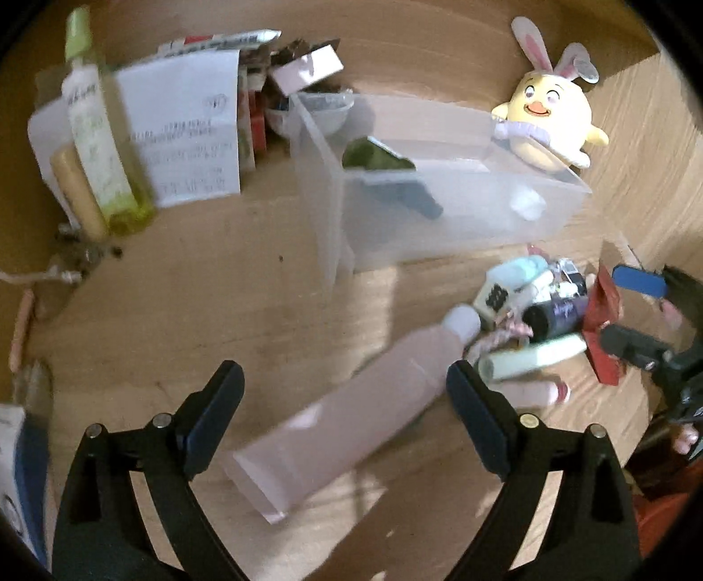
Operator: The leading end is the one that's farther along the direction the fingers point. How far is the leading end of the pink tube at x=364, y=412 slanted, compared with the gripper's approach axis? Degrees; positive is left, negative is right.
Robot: -50
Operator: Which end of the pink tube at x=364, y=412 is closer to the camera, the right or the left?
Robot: left
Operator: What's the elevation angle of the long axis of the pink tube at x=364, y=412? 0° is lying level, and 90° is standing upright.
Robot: 9°
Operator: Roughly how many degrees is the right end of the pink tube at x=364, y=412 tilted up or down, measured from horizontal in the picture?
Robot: up by 39°
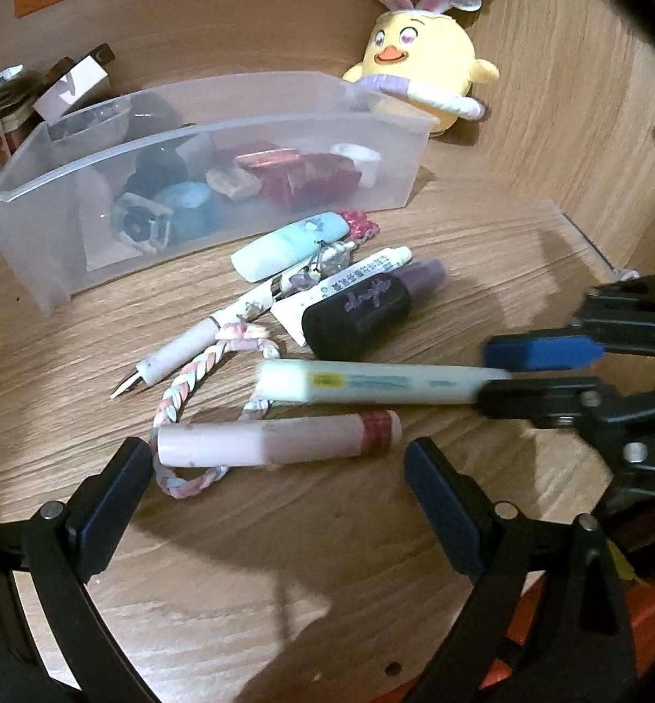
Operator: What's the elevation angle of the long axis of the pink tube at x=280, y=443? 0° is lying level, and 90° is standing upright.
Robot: 3°
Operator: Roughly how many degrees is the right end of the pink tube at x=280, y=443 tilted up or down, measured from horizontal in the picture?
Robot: up by 5°
